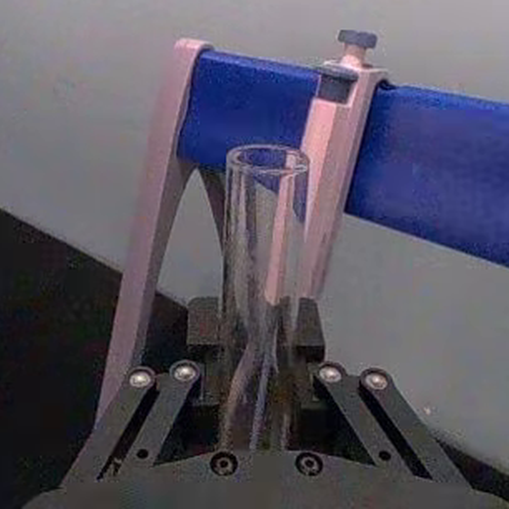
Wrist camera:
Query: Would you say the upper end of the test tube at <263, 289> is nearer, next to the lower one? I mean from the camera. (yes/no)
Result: yes
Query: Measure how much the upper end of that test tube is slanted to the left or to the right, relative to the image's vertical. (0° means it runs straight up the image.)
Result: to the right by 3 deg
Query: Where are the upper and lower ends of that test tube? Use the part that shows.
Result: <271, 145> and <254, 450>
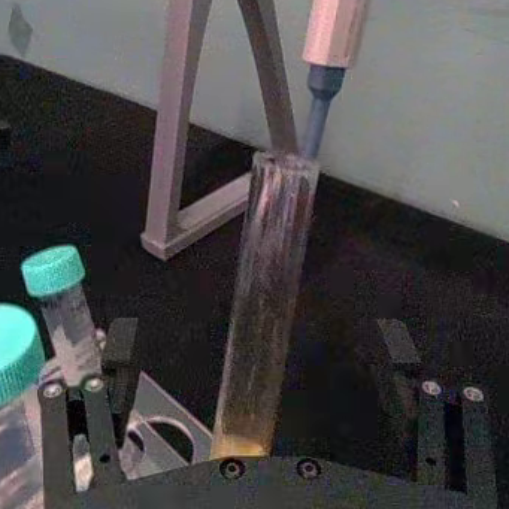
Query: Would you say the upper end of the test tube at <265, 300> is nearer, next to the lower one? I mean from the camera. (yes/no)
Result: yes
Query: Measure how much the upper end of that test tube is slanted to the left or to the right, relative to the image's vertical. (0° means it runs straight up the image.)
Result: to the right by 10 deg
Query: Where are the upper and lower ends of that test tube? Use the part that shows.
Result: <290, 154> and <237, 463>
